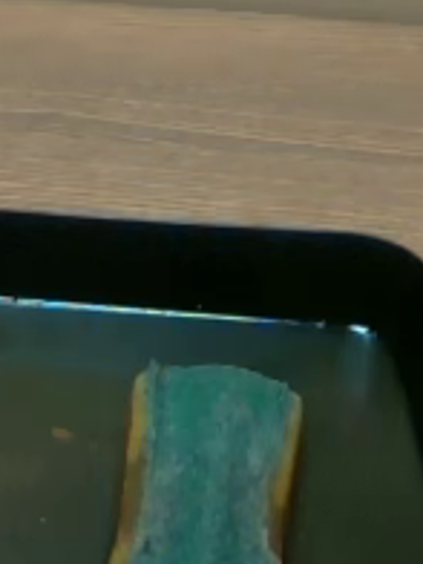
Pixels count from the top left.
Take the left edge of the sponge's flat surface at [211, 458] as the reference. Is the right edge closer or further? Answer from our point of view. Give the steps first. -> Normal (right, down, forward): x=0.14, y=-0.74, z=-0.66
Result: further
